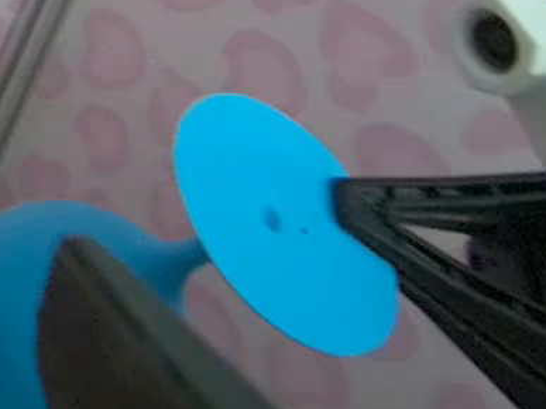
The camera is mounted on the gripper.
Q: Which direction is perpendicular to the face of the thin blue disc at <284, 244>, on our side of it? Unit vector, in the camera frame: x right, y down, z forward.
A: x=0.67, y=-0.38, z=-0.64
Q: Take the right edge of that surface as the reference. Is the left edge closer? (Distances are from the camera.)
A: Yes
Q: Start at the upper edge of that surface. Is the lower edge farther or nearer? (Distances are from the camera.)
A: Nearer
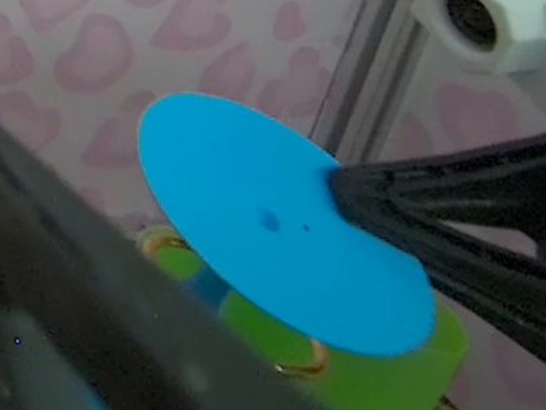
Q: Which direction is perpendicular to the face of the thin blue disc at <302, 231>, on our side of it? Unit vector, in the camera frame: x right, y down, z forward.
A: x=0.48, y=-0.59, z=-0.64
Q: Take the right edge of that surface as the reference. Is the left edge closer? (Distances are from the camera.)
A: Yes
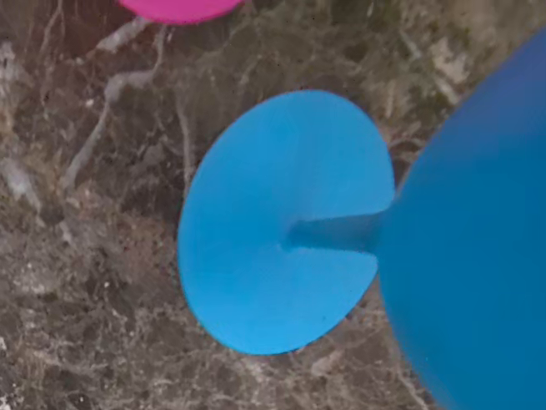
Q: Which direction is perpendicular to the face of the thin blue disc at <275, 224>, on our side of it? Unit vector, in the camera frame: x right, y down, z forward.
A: x=0.47, y=0.00, z=-0.88
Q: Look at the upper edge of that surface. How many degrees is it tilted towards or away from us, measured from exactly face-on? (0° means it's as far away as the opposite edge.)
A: Towards by 1 degree
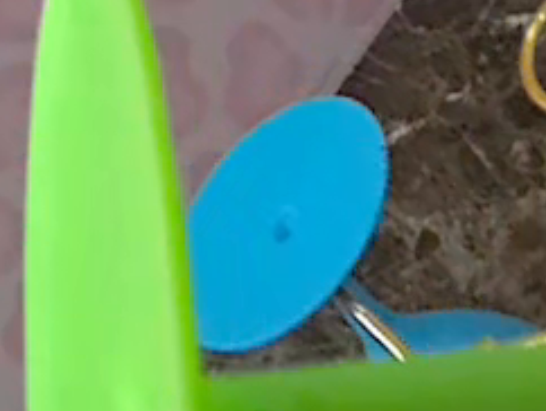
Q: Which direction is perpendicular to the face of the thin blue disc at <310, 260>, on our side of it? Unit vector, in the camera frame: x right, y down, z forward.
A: x=-0.61, y=-0.57, z=-0.56
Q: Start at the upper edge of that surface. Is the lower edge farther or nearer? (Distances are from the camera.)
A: Nearer
